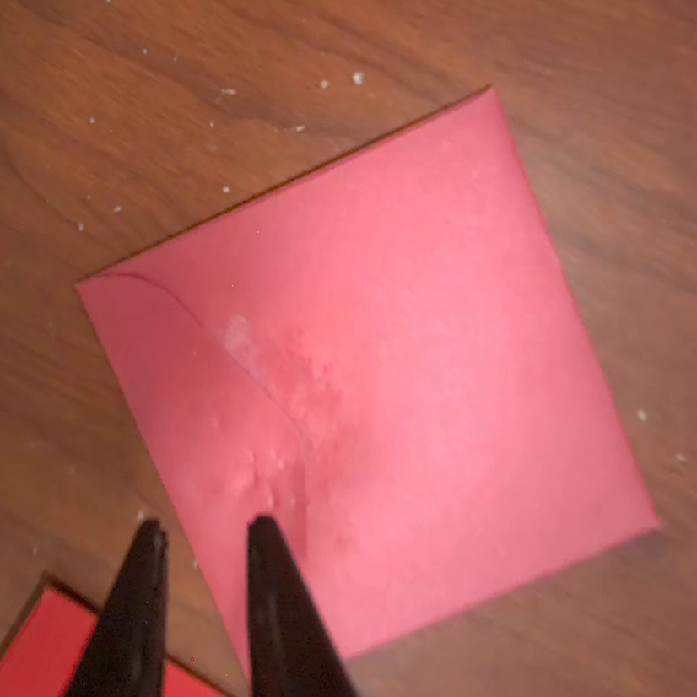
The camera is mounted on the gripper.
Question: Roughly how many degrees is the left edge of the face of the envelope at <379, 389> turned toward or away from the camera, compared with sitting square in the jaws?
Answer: 2 degrees away

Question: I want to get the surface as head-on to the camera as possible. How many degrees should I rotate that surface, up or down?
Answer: turn it 21 degrees up

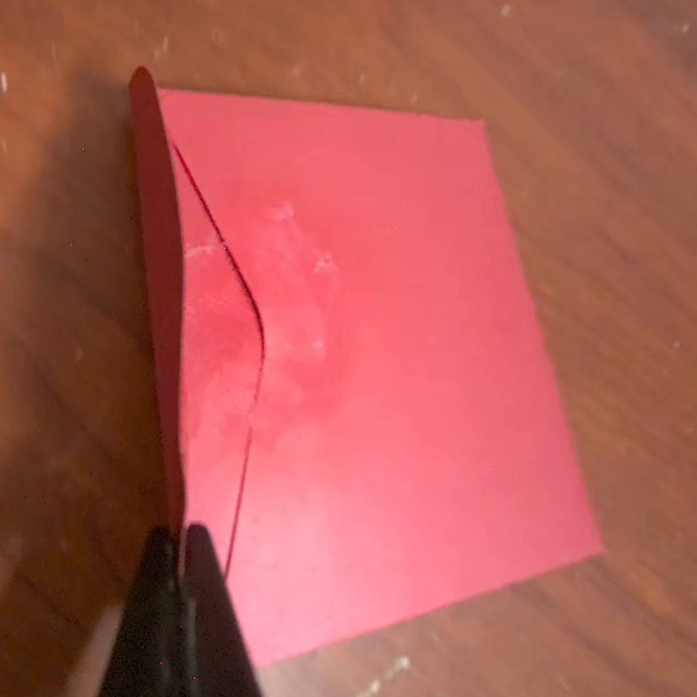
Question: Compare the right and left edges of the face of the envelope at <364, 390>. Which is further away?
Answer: right

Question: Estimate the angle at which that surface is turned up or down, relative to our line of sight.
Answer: 1 degree up

